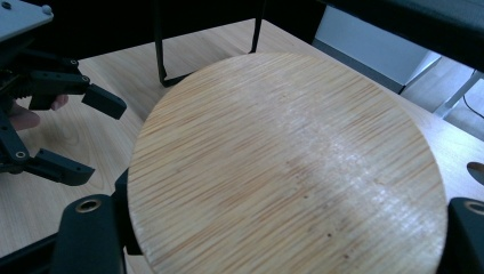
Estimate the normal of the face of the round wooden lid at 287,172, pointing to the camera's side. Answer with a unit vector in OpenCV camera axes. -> [0.02, -0.51, -0.86]
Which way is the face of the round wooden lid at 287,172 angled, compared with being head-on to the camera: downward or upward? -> Upward
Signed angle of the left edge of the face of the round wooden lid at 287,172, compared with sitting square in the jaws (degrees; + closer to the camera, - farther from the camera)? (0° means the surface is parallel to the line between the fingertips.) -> 0
